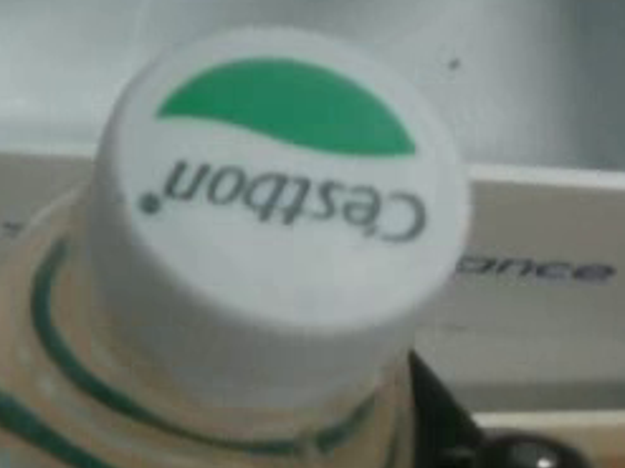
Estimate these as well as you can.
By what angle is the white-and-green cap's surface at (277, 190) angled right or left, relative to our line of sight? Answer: right by 15 deg
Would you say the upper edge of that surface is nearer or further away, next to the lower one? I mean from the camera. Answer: further away
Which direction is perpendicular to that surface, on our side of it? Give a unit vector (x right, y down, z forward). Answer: (0.22, -0.57, -0.79)
